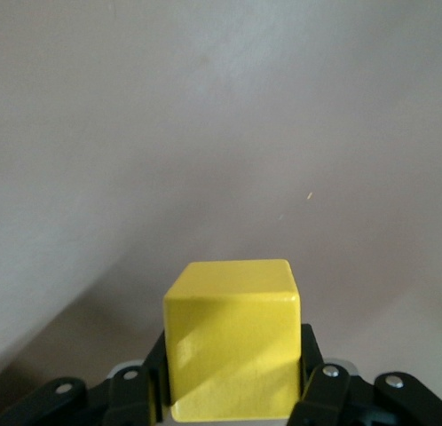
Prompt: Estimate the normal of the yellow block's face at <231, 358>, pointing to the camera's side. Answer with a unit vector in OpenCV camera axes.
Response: [-0.09, 0.08, -0.99]

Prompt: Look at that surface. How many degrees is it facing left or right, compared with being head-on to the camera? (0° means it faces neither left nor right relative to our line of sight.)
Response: 3° left

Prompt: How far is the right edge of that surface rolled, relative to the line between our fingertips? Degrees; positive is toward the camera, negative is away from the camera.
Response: -1

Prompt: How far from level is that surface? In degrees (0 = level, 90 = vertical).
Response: 13°

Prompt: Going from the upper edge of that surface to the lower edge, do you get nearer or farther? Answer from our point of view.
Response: farther

